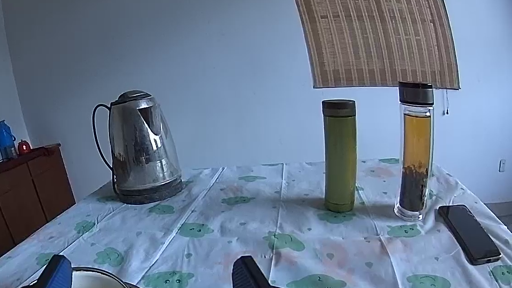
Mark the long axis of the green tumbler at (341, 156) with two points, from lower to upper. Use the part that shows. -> (338, 212) and (339, 99)
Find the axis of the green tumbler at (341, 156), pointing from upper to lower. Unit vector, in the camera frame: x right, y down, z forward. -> [0.08, 0.97, 0.22]
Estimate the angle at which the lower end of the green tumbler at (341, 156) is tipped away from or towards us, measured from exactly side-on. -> away by 16°
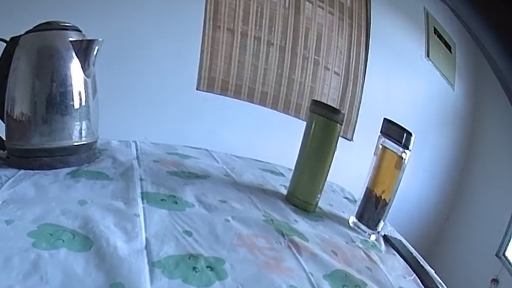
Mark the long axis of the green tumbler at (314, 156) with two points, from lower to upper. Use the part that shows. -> (297, 207) and (328, 104)
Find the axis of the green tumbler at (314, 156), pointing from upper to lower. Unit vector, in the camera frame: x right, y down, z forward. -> [-0.27, 0.96, 0.11]
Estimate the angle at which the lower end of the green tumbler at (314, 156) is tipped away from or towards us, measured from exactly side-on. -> away by 4°
